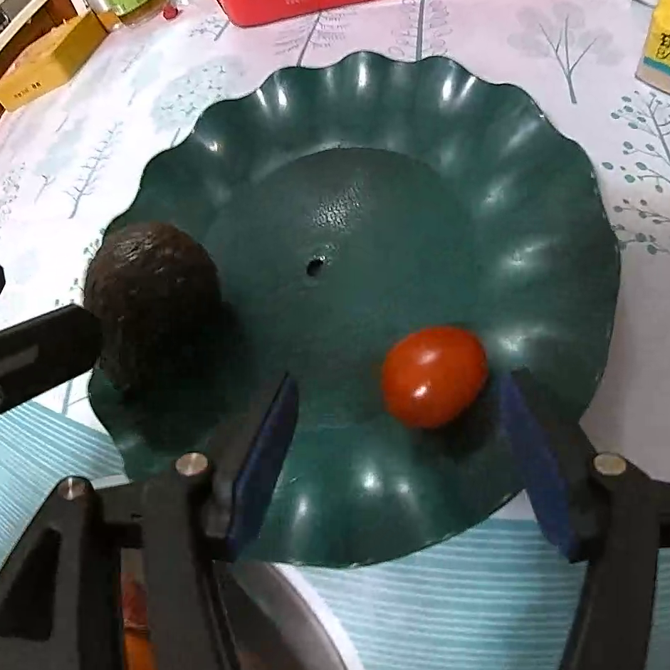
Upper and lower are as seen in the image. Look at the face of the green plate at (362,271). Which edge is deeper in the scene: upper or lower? Upper
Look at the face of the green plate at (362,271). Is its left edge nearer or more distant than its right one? More distant
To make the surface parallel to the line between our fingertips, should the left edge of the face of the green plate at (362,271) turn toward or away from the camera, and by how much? Turn it toward the camera by 11°
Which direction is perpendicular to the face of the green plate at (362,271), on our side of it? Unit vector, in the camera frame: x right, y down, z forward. x=-0.32, y=-0.31, z=-0.90
